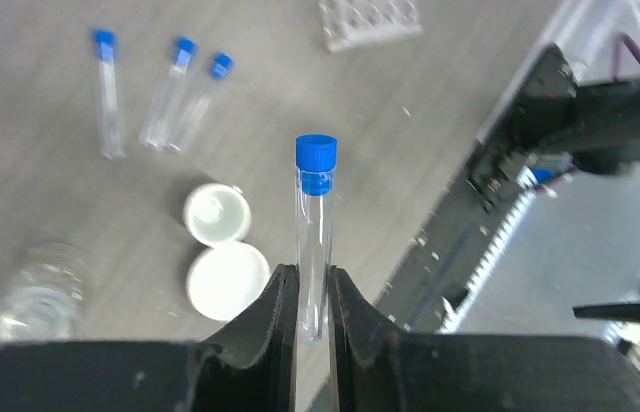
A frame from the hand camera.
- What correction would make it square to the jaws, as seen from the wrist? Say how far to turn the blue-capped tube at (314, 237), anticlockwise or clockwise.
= Turn it 2 degrees anticlockwise.
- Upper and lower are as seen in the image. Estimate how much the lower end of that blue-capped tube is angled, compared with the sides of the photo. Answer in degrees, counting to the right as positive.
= -2
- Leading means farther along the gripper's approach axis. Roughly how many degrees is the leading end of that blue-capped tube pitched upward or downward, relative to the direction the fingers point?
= 71 degrees upward.
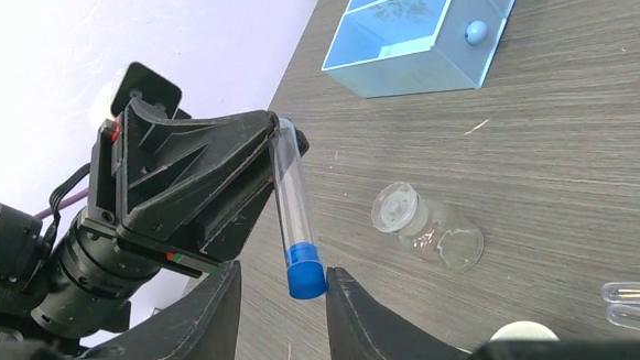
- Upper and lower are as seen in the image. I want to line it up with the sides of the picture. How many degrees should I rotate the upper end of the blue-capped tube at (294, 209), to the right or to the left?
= Turn it 10 degrees to the right.
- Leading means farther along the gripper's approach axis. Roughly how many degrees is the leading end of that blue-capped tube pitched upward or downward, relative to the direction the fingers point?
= 3 degrees upward.
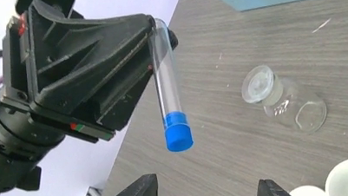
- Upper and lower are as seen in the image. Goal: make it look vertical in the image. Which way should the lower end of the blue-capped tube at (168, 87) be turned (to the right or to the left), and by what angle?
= Turn it 10 degrees to the left.
